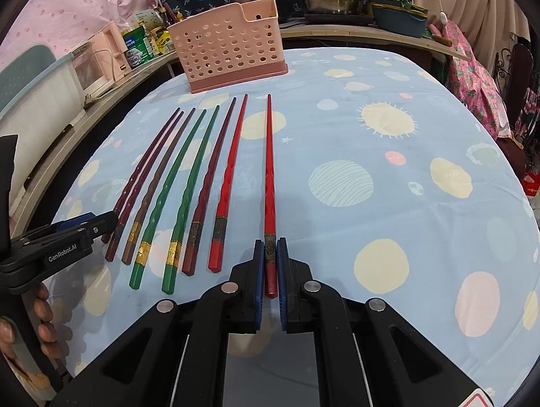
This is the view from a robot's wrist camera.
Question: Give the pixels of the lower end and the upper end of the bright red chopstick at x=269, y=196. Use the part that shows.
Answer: x=270, y=298 and x=269, y=94

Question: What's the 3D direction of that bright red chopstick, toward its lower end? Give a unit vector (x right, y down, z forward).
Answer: (0.01, 0.80, -0.60)

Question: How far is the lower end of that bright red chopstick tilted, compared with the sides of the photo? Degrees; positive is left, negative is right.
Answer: 0

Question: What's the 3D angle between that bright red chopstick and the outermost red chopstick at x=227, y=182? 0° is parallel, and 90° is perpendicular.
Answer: 1°

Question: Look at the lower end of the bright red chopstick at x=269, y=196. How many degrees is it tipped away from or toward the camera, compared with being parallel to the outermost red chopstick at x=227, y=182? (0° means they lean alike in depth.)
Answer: 1° toward

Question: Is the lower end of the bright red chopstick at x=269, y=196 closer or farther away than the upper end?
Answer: Closer

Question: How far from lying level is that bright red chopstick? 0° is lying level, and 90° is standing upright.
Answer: 1°

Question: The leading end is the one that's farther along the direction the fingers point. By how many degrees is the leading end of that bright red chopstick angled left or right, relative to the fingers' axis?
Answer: 1° left

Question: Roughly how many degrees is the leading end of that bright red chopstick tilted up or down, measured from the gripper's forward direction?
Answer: 36° up

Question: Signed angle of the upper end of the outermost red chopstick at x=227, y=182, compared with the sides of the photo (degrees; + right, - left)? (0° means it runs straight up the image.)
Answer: 10

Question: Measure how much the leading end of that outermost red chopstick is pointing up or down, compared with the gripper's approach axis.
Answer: 37° up

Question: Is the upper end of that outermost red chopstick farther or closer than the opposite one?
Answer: Farther

